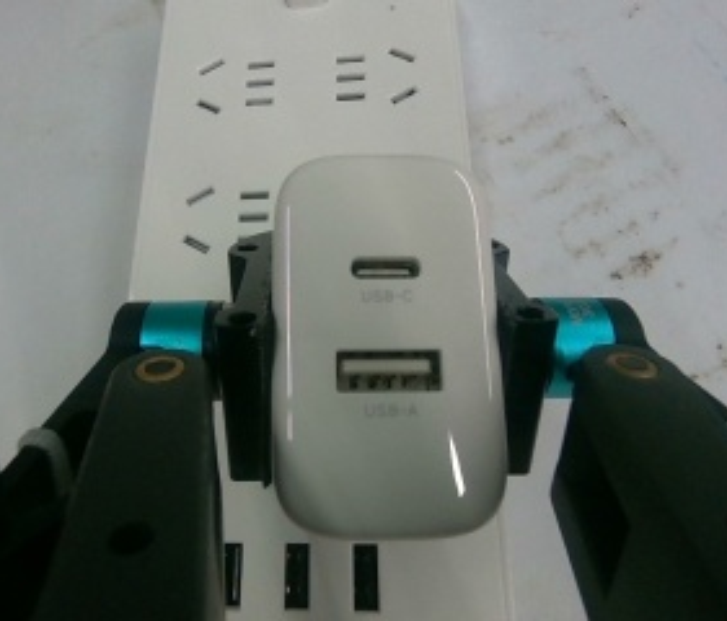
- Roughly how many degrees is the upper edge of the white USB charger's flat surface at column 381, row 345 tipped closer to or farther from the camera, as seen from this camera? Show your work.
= Normal (right, down, forward): [0.03, -0.26, -0.97]
Result: Farther from the camera by 11°.
